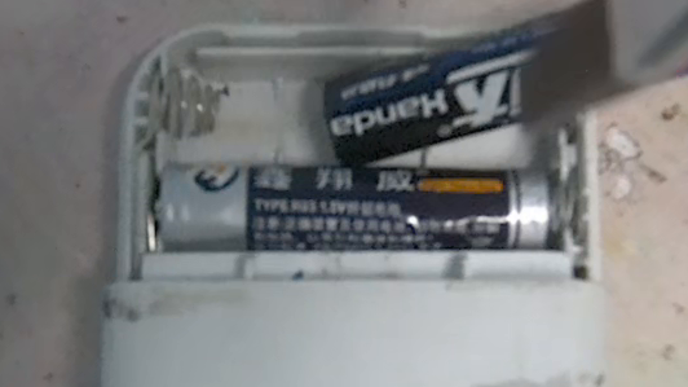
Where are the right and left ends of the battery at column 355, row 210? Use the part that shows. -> column 554, row 214 and column 154, row 207
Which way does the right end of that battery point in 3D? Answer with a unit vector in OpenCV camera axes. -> (1.00, 0.02, -0.01)
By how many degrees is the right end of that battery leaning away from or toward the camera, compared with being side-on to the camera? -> 0 degrees.
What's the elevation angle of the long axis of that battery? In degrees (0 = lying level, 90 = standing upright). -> 2 degrees.
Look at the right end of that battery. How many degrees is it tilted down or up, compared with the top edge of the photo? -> 1 degree down.
